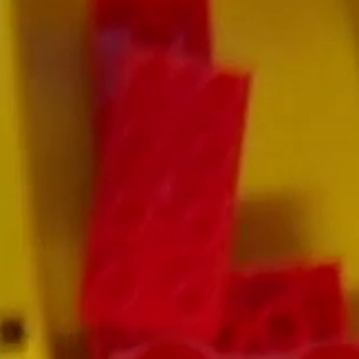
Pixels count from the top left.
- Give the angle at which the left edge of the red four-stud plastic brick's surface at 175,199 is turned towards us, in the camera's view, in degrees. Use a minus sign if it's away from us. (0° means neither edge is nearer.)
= 10
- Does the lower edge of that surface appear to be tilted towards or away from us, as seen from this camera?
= Towards.
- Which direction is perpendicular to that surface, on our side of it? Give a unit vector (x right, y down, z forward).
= (0.18, -0.17, -0.97)
